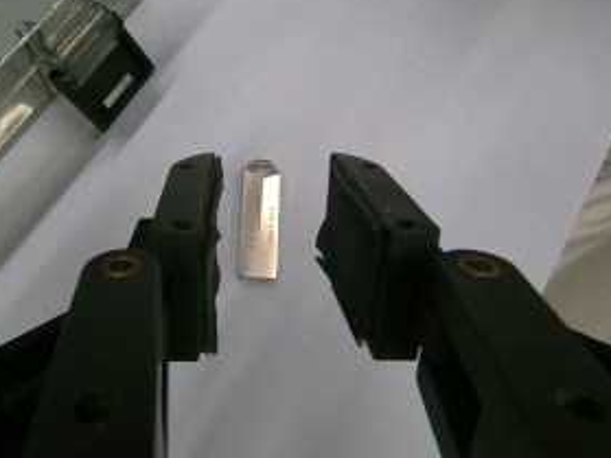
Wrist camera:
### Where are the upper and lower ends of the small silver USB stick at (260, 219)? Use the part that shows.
(262, 160) and (258, 279)

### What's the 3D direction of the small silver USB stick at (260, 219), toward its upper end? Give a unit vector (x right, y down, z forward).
(0.02, -1.00, 0.08)

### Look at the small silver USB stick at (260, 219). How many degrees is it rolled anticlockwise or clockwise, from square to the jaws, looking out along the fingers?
clockwise by 2 degrees

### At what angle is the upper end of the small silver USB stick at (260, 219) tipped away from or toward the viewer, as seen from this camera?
away by 5 degrees

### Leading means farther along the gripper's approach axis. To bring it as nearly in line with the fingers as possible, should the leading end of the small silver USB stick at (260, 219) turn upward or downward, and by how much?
turn it down by 64 degrees

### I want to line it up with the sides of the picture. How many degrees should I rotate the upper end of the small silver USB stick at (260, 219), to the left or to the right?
turn it left by 2 degrees

